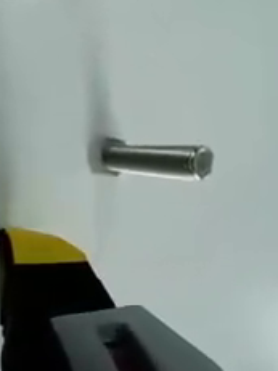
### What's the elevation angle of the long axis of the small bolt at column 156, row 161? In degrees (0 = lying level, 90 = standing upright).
89 degrees

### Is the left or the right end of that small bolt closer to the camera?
the right end

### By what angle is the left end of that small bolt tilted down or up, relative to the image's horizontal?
6 degrees up

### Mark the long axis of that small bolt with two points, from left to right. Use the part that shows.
column 98, row 155 and column 212, row 166

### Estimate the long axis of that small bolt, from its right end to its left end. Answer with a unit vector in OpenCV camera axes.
[-0.54, -0.14, 0.83]

